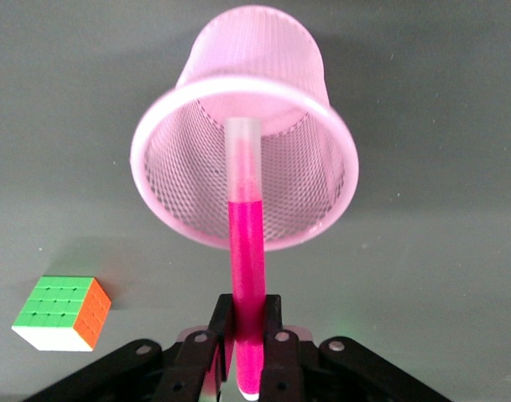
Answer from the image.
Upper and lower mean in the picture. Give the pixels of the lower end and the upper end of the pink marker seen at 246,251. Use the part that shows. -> 253,400 and 240,117
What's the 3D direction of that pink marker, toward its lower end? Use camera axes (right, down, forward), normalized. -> [0.04, 0.99, 0.11]
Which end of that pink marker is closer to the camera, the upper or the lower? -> upper
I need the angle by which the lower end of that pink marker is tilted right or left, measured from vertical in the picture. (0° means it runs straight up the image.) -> 3 deg right
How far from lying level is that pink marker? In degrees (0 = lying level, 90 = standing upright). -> 38 deg
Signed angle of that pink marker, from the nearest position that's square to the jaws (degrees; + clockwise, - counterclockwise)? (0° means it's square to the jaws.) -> -1
